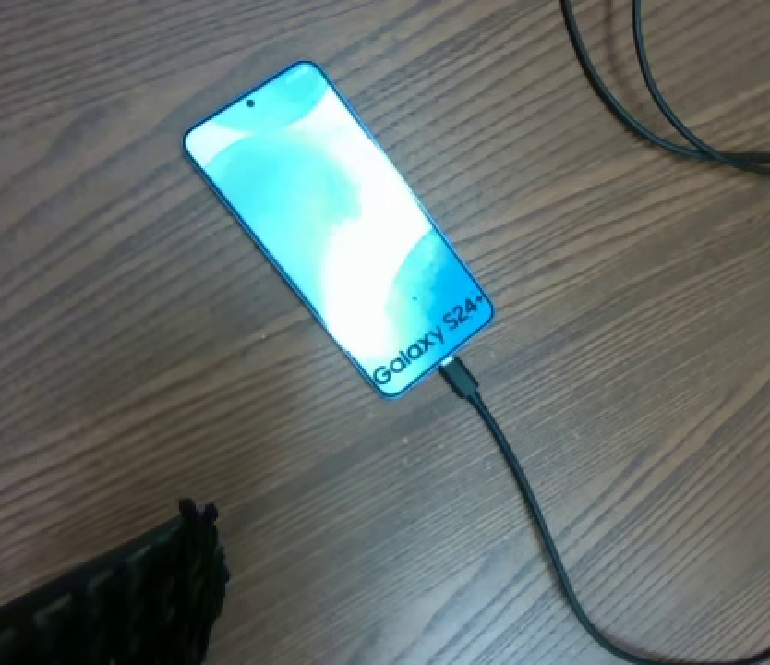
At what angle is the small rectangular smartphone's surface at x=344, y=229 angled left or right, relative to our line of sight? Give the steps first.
Normal (right, down, forward): (0.09, 0.06, -0.99)
Result: right by 2 degrees
